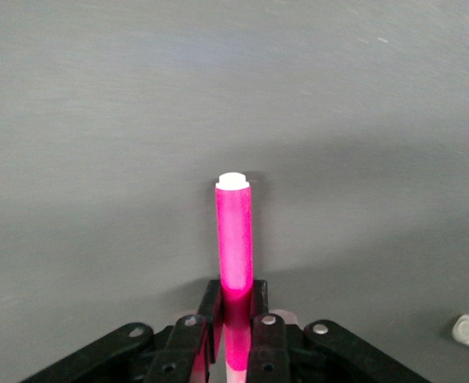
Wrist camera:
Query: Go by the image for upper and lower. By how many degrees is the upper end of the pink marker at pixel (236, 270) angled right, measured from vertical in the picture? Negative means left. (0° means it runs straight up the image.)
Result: -1
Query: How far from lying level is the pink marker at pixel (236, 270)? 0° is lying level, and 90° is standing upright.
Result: 3°.
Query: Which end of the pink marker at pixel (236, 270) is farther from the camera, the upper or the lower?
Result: The lower end.
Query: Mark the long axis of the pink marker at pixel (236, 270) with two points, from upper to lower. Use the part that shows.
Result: (234, 172) and (238, 382)
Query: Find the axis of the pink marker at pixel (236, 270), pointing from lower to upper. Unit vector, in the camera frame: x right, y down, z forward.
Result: [-0.02, -0.99, -0.16]
